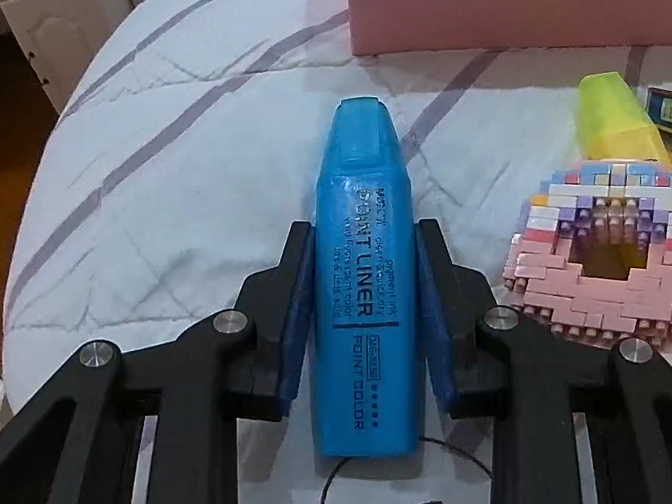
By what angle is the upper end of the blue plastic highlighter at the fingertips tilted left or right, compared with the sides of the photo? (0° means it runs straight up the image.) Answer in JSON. {"direction": "left", "degrees": 1}
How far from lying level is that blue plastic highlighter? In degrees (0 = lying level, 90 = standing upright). 6 degrees.
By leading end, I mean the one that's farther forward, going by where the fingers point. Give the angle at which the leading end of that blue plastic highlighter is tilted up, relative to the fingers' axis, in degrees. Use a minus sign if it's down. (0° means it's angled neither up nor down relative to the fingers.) 36
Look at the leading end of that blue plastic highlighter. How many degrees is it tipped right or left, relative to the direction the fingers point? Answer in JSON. {"direction": "left", "degrees": 1}
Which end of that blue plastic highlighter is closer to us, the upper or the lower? The lower end.
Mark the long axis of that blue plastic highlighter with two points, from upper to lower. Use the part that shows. (362, 96) and (370, 459)
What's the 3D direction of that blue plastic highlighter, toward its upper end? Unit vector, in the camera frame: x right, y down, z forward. (0.01, -0.93, 0.37)
